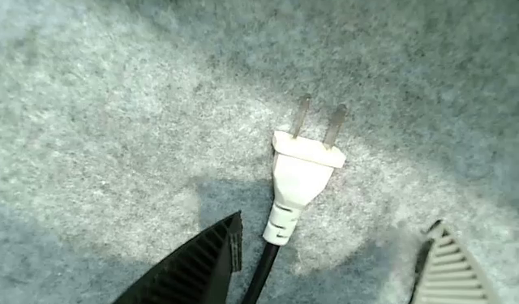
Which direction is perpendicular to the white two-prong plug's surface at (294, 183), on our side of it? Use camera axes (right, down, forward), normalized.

x=0.04, y=0.20, z=-0.98

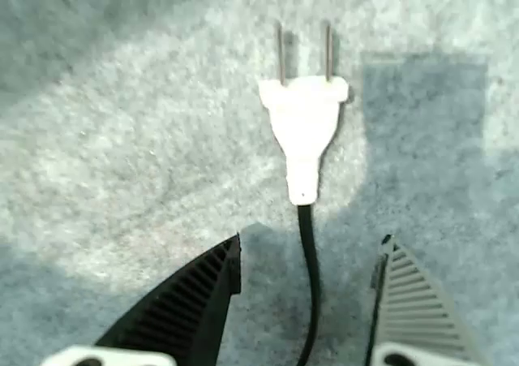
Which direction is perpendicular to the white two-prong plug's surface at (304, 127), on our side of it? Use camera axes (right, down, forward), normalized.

x=0.03, y=0.44, z=-0.90

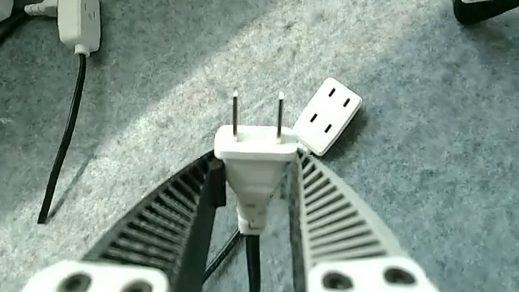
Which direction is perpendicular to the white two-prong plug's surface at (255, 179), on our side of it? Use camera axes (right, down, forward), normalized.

x=-0.07, y=0.62, z=-0.78

